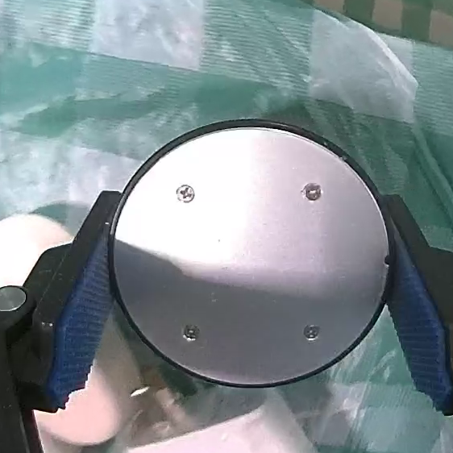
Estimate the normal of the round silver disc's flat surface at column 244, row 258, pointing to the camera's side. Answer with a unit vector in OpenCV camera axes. [-0.06, 0.17, -0.98]
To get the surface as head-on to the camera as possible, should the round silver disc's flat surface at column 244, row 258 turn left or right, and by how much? Turn it right by 1 deg
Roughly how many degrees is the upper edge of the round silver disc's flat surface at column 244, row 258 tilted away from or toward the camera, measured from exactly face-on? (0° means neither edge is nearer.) Toward by 14 deg
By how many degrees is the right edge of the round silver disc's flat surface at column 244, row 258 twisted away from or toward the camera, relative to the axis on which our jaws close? Toward by 1 deg
